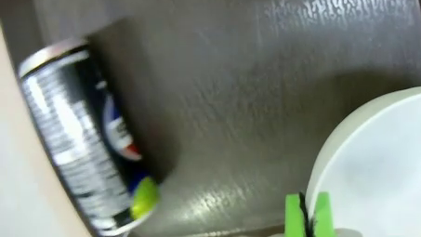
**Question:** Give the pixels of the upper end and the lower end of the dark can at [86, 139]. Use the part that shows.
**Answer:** [50, 46] and [133, 227]

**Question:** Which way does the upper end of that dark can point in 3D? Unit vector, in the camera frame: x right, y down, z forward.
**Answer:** (-0.37, -0.90, -0.23)

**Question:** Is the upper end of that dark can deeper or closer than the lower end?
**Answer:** Closer

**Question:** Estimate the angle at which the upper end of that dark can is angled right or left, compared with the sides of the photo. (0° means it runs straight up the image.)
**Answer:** 25° left

